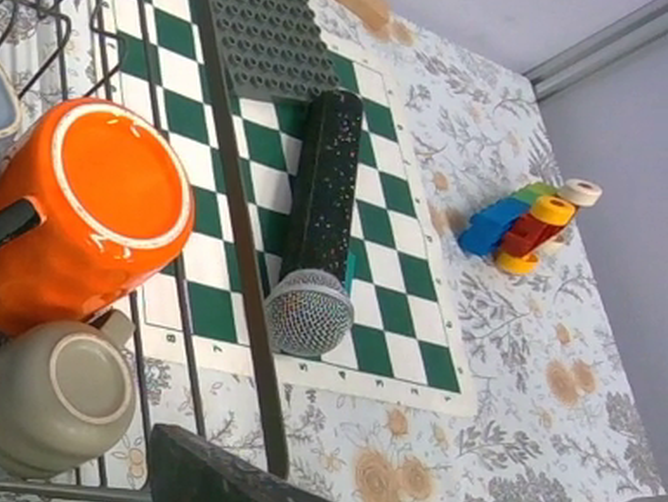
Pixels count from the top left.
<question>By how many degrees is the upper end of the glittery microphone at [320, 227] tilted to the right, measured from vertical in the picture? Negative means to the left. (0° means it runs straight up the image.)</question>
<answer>9</answer>
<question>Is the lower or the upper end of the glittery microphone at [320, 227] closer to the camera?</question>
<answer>The lower end</answer>
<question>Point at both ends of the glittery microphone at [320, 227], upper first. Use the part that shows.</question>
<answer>[341, 91] and [300, 355]</answer>
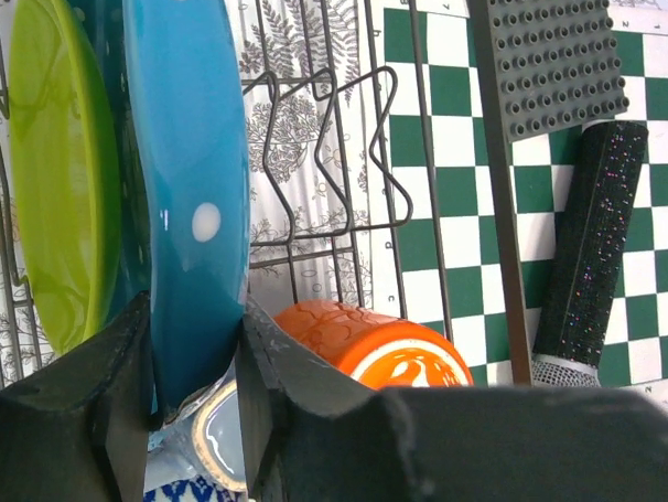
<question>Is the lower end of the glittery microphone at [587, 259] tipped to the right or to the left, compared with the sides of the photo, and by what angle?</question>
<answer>13 degrees to the left</answer>
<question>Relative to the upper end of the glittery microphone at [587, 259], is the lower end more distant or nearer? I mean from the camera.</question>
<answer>Nearer</answer>
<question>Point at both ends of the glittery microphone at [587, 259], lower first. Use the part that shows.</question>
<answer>[558, 390] and [618, 122]</answer>
